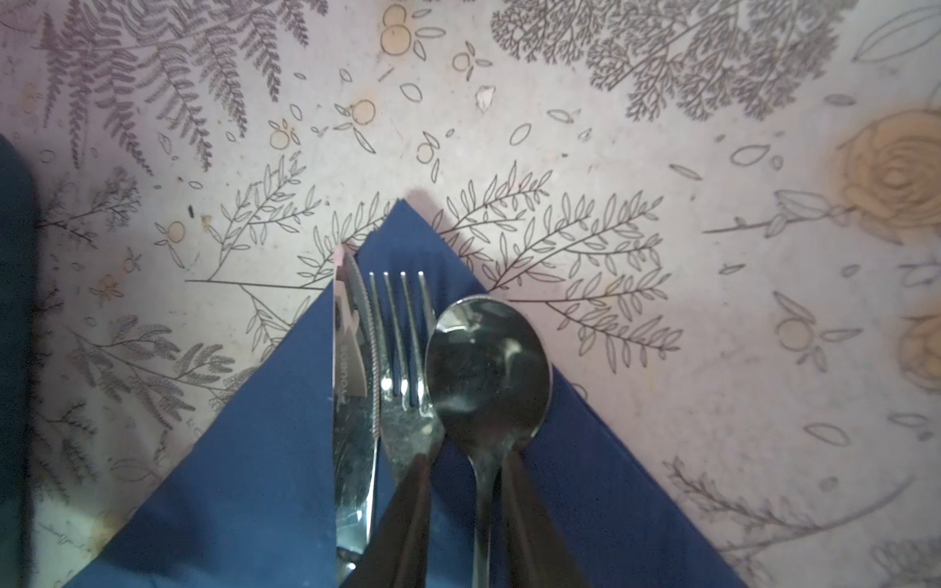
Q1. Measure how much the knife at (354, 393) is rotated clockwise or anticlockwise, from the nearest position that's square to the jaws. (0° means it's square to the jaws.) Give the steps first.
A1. Ends: upper (352, 246); lower (357, 579)
Axis, lower to upper (right, down, forward): x=-0.02, y=-1.00, z=0.00
Fingers: x=-0.02, y=-0.47, z=0.88
Result: 1° anticlockwise

